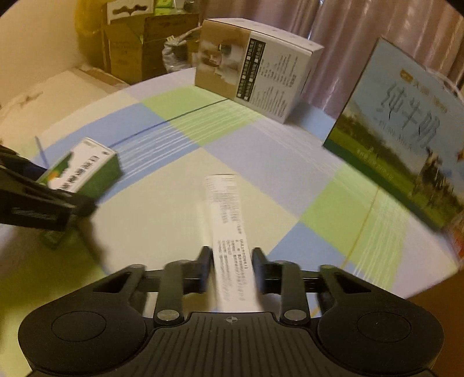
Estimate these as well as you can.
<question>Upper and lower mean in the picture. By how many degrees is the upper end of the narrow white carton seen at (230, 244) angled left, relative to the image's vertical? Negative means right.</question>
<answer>7</answer>
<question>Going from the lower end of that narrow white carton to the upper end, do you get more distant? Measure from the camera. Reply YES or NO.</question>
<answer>YES</answer>
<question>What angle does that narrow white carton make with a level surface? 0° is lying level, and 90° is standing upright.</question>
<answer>1 degree</answer>
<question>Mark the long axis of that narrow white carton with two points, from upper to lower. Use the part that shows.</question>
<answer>(221, 174) and (239, 314)</answer>
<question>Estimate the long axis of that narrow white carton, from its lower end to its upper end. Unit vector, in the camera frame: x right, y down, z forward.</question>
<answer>(-0.12, -0.79, 0.60)</answer>
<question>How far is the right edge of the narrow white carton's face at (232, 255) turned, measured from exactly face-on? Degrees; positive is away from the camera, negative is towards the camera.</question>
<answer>0</answer>
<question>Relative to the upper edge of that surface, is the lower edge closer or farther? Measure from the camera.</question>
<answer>closer</answer>
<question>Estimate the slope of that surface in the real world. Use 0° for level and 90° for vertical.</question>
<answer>12 degrees</answer>
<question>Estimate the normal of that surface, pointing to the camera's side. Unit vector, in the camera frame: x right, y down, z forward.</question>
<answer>(-0.01, -0.60, -0.80)</answer>
